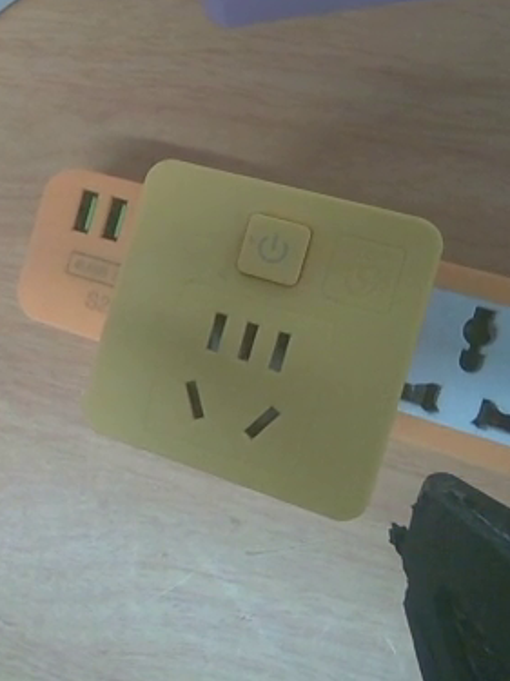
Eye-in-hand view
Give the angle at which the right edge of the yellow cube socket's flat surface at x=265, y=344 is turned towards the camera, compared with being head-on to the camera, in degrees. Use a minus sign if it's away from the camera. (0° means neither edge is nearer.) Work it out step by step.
Normal (right, down, forward): x=-0.09, y=0.04, z=-0.99
Result: 5
